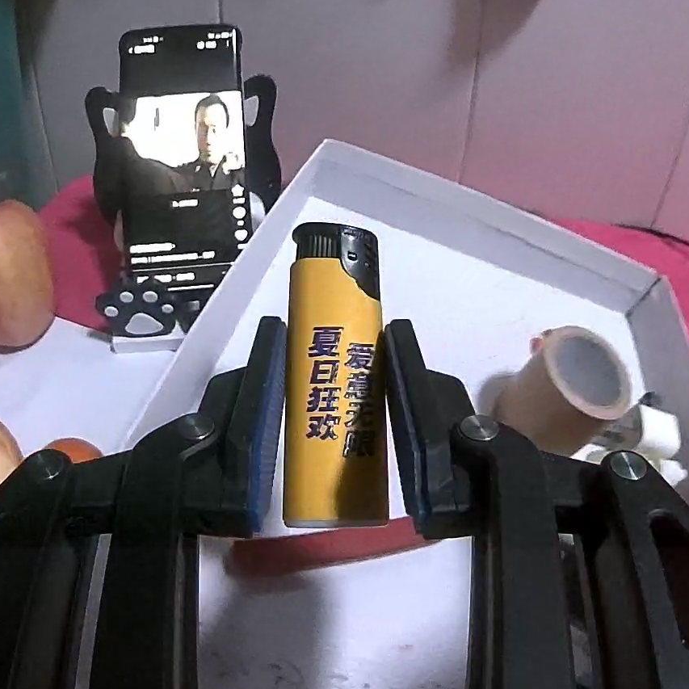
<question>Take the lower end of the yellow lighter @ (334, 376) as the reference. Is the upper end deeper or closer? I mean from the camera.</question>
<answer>deeper</answer>
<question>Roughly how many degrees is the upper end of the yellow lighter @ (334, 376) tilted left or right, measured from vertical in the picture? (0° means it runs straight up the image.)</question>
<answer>0 degrees</answer>
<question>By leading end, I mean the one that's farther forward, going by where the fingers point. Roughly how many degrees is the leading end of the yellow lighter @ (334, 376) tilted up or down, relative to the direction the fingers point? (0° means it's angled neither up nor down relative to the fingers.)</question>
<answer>40 degrees up</answer>
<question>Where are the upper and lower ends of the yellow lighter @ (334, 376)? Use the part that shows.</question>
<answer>(333, 221) and (335, 529)</answer>
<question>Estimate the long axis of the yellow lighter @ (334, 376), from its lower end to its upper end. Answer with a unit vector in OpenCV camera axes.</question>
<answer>[-0.02, -0.94, 0.35]</answer>
